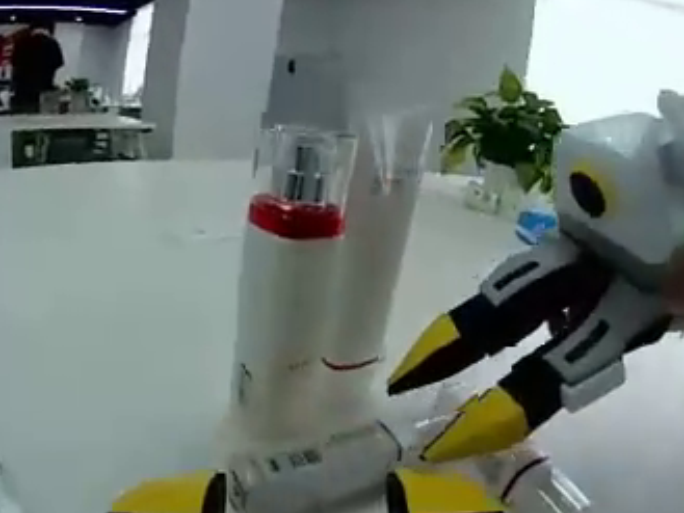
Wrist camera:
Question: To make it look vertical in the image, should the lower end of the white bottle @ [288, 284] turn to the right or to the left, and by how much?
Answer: Turn it 6 degrees right.

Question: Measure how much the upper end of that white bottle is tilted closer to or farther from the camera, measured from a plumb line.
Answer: 5 degrees farther.

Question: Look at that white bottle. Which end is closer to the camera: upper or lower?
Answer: Upper.

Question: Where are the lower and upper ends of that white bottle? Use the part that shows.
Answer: [273, 441] and [303, 128]

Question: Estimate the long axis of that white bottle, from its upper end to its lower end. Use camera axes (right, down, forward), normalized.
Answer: (-0.13, 0.96, 0.24)

